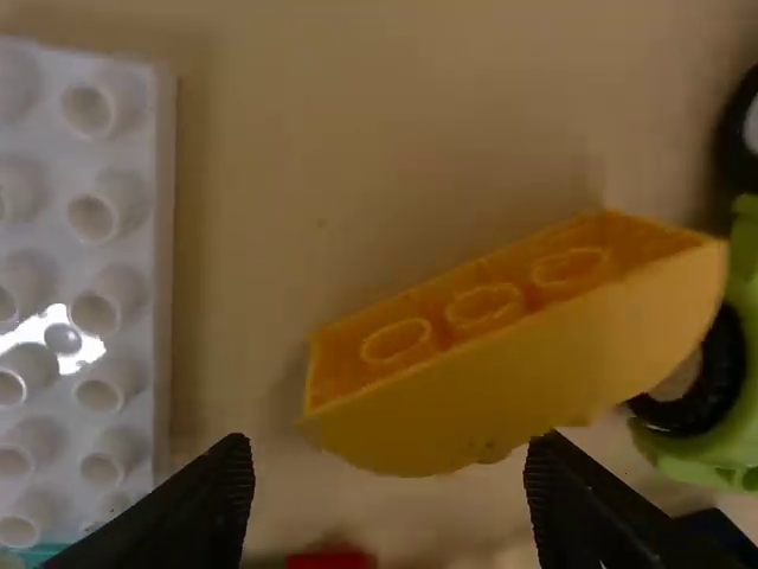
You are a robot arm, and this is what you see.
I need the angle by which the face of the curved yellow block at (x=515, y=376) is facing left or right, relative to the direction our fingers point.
3° right

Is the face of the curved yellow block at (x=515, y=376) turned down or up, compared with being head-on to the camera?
Down

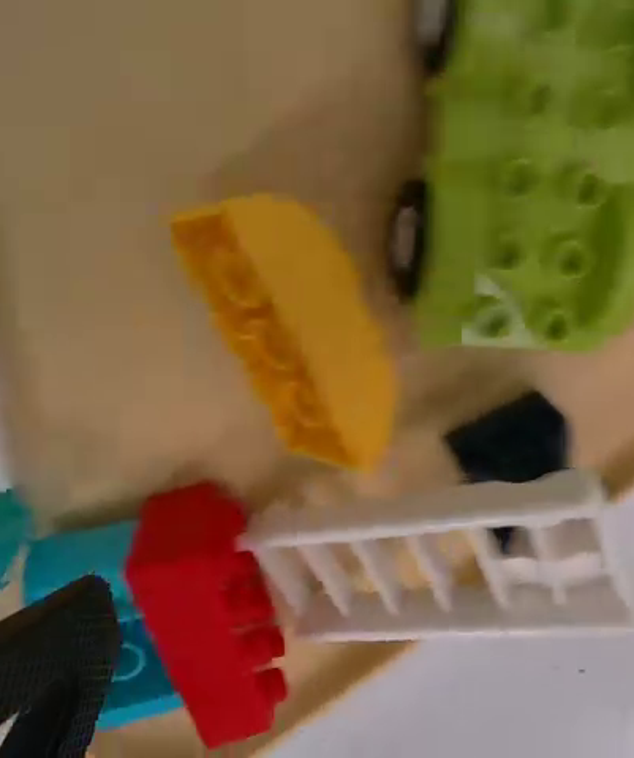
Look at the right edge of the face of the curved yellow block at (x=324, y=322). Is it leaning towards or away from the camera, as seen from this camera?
Away

